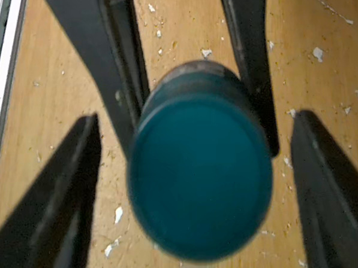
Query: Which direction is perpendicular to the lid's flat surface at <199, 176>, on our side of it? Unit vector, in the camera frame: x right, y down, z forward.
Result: (-0.12, 0.37, -0.92)
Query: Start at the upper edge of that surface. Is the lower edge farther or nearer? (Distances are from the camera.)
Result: Farther.
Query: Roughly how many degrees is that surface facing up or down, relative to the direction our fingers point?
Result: Up by 33°.
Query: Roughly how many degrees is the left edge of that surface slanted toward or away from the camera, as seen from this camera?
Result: Away by 5°.
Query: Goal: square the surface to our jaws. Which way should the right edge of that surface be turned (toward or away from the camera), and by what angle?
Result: Turn it away from the camera by 6°.
